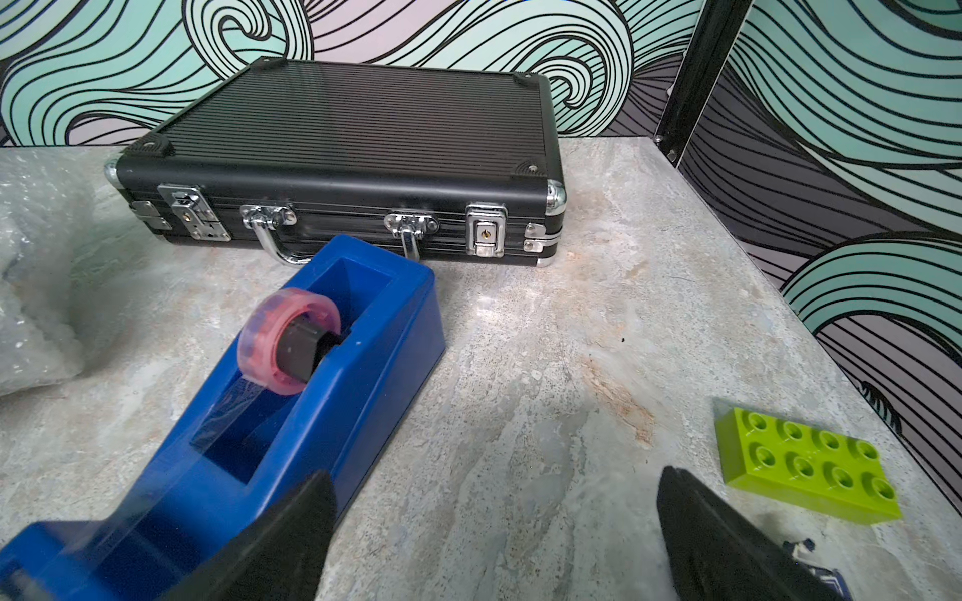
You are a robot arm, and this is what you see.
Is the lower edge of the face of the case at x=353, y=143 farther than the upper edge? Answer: no
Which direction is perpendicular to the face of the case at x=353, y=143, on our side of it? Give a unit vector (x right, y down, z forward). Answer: [0.05, -0.65, -0.76]
